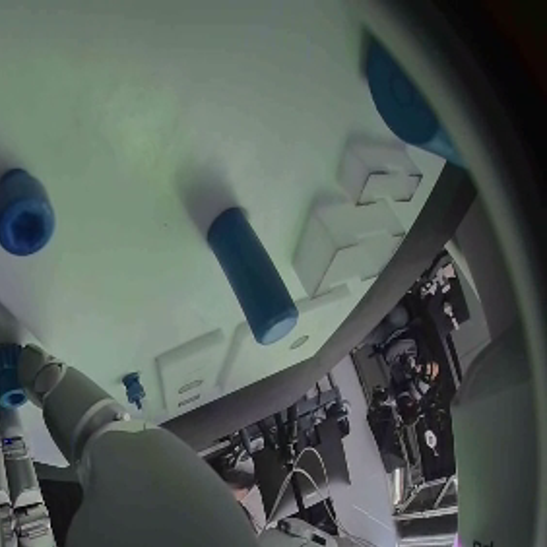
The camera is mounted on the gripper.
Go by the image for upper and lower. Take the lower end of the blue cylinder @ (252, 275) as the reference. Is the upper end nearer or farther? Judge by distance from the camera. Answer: Farther
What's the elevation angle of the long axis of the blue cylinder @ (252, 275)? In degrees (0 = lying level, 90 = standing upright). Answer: 89 degrees
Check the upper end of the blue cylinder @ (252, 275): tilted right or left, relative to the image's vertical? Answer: Left
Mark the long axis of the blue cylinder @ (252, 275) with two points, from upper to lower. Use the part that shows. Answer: (219, 214) and (280, 338)
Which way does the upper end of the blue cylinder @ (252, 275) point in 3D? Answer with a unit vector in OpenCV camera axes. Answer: [-0.47, -0.78, 0.41]
